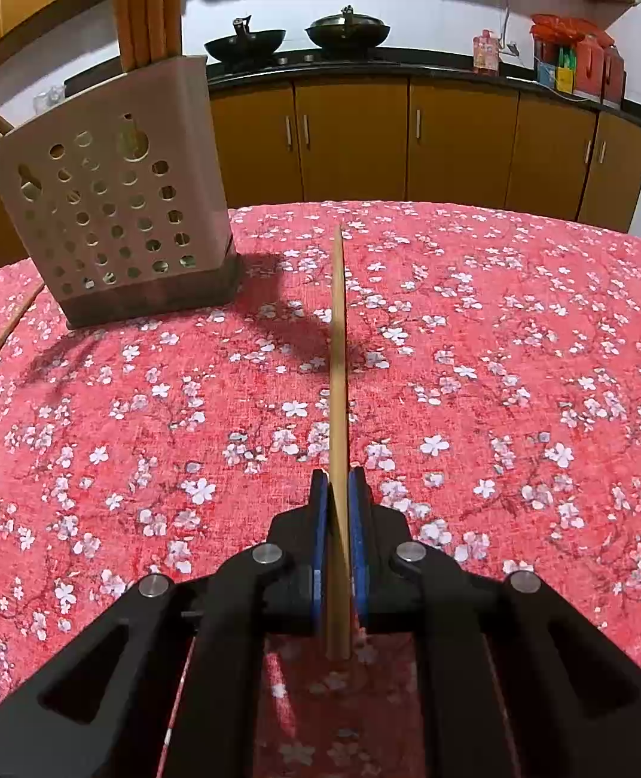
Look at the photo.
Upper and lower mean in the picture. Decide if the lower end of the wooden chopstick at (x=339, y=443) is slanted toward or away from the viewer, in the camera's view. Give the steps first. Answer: Ends: lower (x=340, y=659); upper (x=337, y=224)
Axis, upper to lower (right, down, forward): (-0.03, 0.77, -0.64)
Result: toward the viewer
